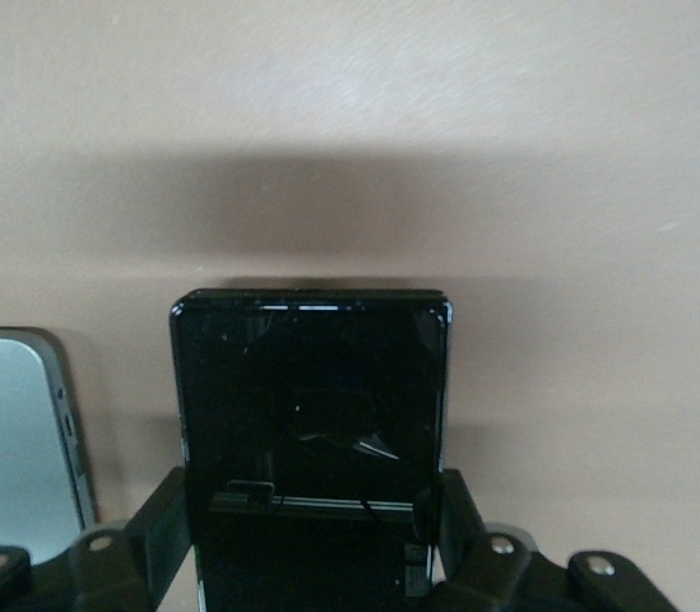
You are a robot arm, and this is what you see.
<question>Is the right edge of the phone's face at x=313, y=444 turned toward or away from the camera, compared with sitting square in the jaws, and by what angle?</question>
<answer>3 deg toward</answer>
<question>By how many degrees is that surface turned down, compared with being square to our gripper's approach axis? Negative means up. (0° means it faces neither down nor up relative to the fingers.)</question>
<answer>7</answer>
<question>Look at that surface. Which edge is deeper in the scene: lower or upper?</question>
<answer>Lower</answer>
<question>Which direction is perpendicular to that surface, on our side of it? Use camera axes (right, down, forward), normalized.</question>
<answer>[-0.04, 0.23, -0.97]</answer>
